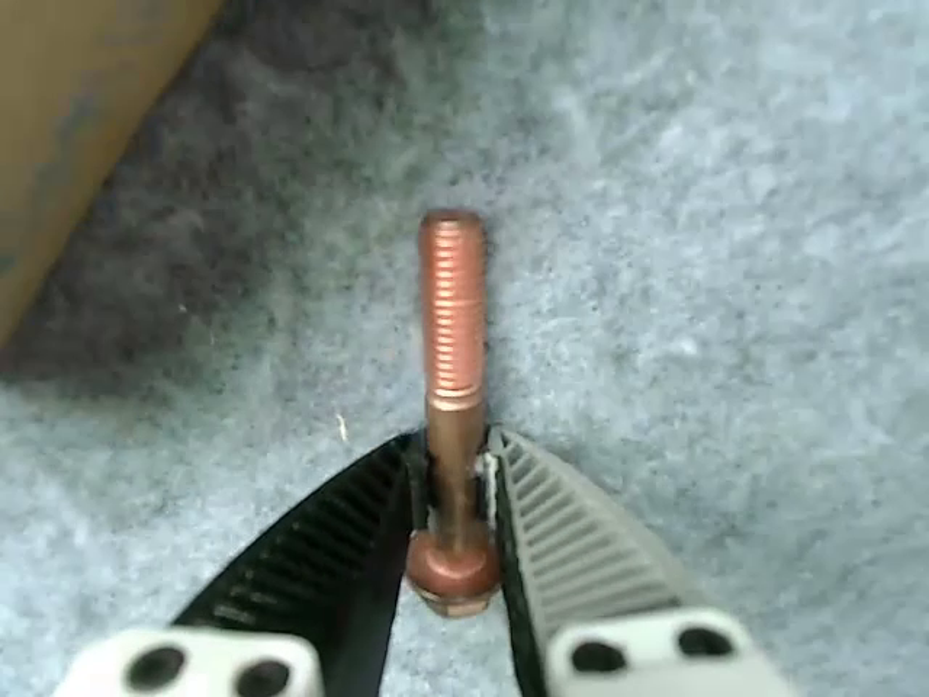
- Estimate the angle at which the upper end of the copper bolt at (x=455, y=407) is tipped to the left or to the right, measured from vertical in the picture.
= 0°
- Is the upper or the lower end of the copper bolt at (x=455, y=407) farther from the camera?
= the lower end
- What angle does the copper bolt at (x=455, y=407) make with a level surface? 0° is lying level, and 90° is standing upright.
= 6°
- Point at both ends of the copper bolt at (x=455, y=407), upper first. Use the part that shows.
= (x=456, y=211) and (x=454, y=616)
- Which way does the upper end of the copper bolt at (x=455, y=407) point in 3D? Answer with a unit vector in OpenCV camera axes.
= [0.01, -0.90, -0.44]
